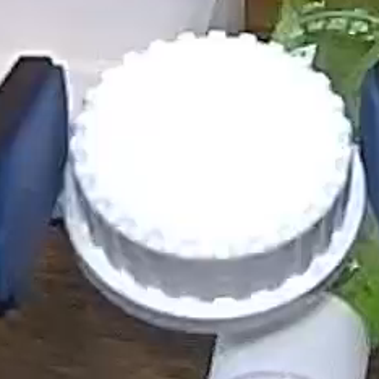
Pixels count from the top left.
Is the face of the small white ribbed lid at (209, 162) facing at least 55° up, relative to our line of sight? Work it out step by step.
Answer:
Normal (right, down, forward): x=-0.03, y=-0.60, z=-0.80
Result: nope
